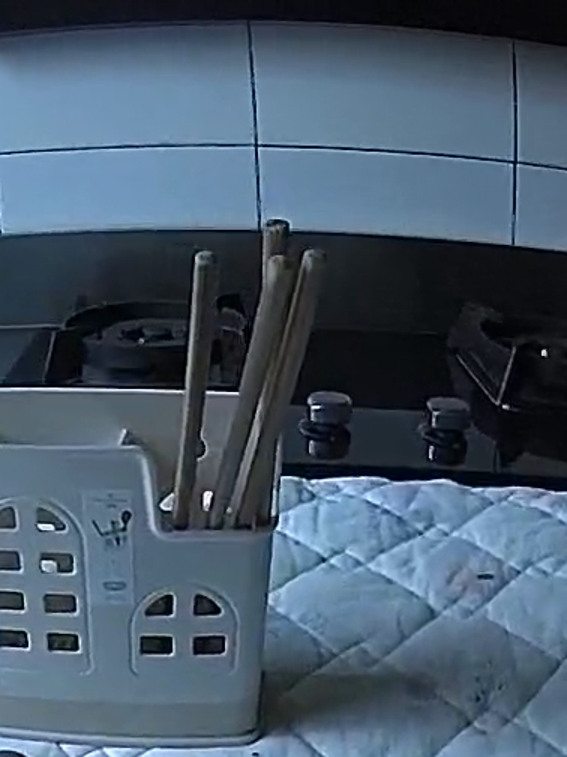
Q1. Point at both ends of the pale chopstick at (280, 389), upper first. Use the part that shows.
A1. (315, 247) and (241, 531)

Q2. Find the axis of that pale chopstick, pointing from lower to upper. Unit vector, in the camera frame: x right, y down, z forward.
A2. x=0.20, y=-0.70, z=-0.68

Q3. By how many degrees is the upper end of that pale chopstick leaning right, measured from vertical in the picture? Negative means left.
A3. 15

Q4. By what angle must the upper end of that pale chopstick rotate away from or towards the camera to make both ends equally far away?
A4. turn it away from the camera by 45 deg

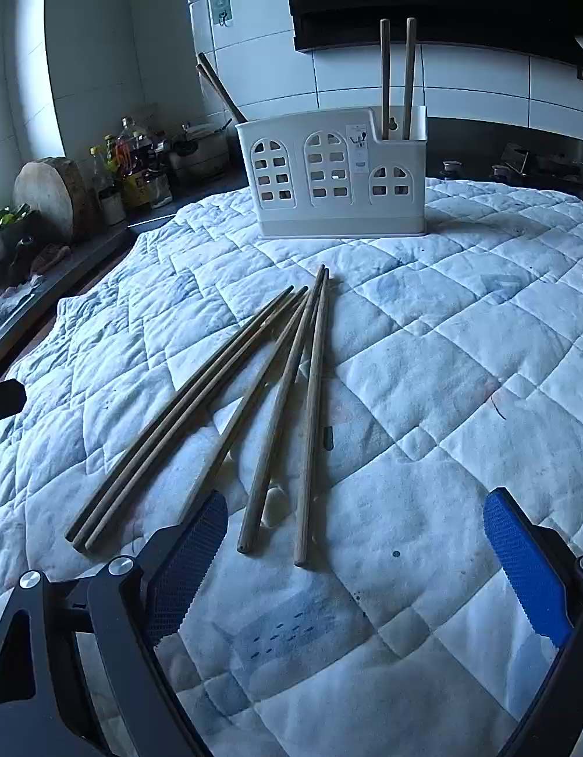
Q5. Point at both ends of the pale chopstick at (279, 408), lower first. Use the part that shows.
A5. (244, 553) and (322, 265)

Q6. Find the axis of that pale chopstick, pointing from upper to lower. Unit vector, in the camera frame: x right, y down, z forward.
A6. x=-0.19, y=0.70, z=-0.68

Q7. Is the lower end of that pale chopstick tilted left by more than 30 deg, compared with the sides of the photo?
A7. no

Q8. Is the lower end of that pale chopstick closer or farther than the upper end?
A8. closer

